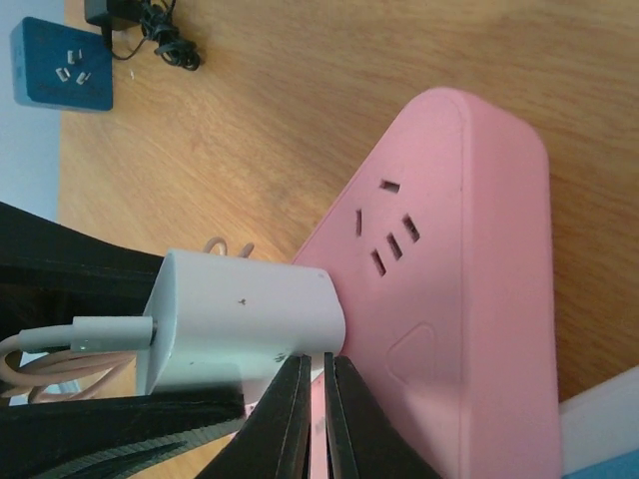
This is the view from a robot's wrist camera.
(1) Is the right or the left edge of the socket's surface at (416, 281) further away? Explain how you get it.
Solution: Normal (right, down, forward): (-0.82, -0.18, -0.54)
Result: The left edge.
